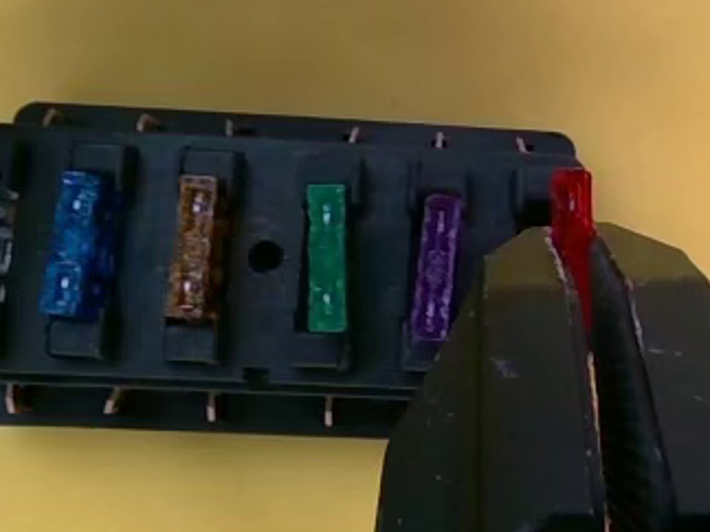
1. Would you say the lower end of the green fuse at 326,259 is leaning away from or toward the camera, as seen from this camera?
toward the camera
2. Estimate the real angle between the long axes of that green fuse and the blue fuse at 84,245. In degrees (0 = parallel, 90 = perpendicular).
4 degrees
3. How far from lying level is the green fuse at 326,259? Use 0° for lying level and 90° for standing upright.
3 degrees
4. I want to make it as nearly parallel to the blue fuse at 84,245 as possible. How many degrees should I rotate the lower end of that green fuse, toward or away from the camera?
turn it away from the camera by 2 degrees
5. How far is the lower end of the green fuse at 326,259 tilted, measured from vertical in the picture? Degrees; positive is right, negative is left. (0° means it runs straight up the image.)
0
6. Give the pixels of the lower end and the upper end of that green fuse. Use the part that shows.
326,333 and 327,185
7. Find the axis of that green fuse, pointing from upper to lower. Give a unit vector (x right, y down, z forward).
[0.01, 0.99, -0.16]
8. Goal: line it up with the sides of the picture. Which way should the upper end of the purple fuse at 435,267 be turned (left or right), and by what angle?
turn it left by 7 degrees
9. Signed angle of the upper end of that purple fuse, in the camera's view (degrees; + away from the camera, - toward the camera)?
4
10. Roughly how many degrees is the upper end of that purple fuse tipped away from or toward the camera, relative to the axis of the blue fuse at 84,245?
toward the camera by 3 degrees
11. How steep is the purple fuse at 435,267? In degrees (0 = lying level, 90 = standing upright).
1 degree
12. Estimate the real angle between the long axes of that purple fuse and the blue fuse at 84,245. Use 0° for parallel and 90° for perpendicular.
5 degrees
